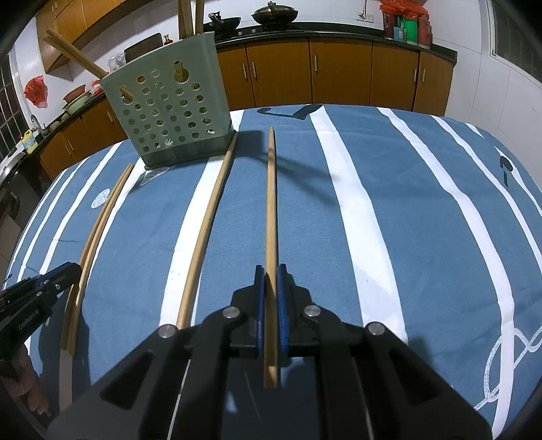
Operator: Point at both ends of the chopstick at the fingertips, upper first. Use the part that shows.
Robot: column 271, row 126 and column 270, row 388
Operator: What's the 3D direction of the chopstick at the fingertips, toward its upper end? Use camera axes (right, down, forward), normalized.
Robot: (0.00, -0.76, 0.64)
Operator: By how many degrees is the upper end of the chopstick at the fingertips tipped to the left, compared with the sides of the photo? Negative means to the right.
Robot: 0
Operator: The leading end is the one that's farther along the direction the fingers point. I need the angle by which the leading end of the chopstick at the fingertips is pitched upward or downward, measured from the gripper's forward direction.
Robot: 35 degrees up.
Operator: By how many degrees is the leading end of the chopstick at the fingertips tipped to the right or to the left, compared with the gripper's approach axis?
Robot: 1 degree right.
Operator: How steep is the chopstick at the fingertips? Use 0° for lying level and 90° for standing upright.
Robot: 1 degree.
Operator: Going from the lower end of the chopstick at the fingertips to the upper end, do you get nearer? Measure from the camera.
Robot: No.
